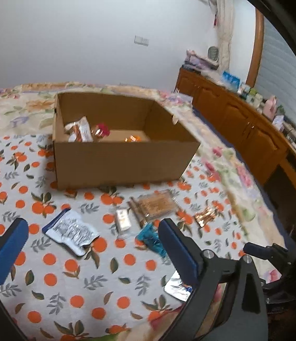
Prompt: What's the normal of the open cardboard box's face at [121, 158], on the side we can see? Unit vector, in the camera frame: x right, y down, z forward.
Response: [0.37, 0.75, -0.55]

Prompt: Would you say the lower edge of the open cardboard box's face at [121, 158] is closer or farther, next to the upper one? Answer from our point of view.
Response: farther

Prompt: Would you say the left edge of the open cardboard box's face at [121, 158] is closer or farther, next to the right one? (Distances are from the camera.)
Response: closer

